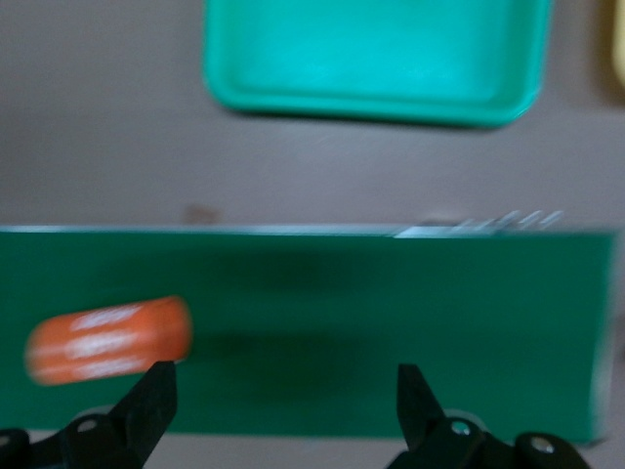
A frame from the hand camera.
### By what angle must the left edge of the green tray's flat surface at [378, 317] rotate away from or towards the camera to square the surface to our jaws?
turn it towards the camera by 1°

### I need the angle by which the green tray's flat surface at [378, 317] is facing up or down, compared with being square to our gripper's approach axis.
up by 1°

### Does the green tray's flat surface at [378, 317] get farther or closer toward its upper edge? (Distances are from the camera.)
closer

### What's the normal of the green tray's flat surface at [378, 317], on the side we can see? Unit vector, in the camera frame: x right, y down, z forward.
(-0.02, 0.09, -1.00)

